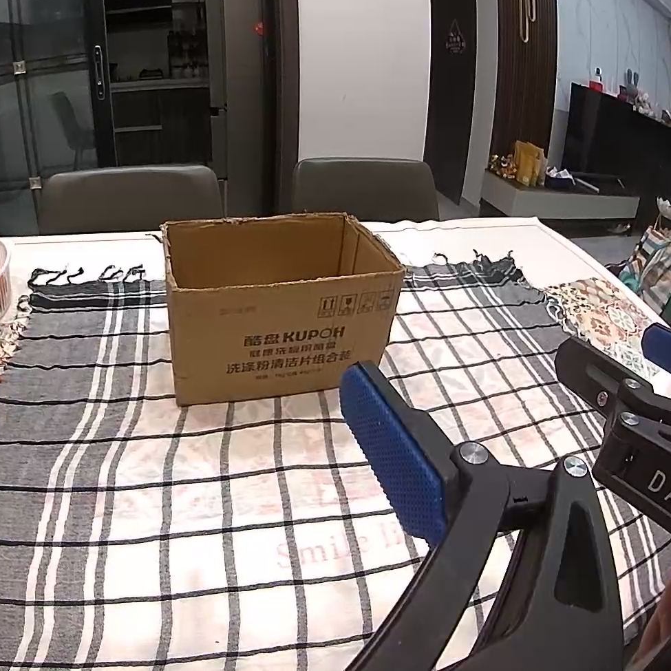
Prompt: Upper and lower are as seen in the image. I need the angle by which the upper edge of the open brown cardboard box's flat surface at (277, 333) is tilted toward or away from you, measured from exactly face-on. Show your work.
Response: Normal (right, down, forward): (0.35, 0.63, -0.69)
Result: 40° toward

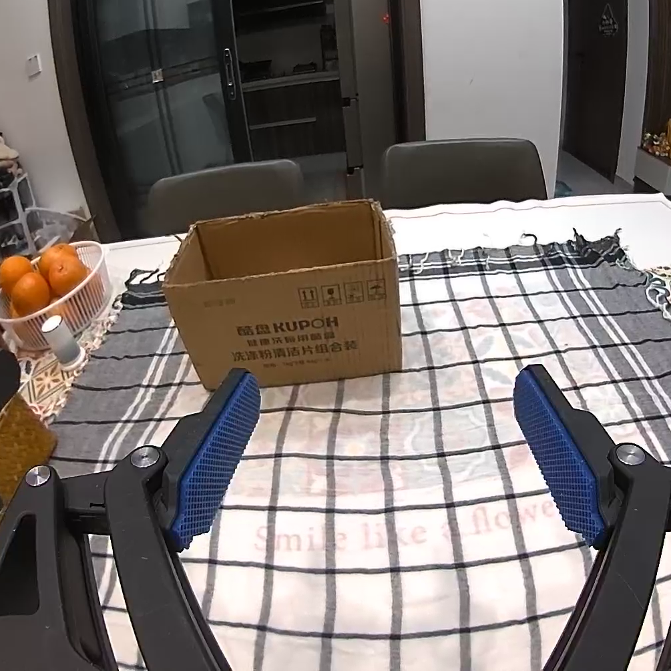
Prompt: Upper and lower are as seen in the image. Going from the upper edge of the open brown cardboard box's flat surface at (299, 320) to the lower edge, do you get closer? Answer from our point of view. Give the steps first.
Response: Normal (right, down, forward): (0.04, 0.66, -0.75)
Result: no

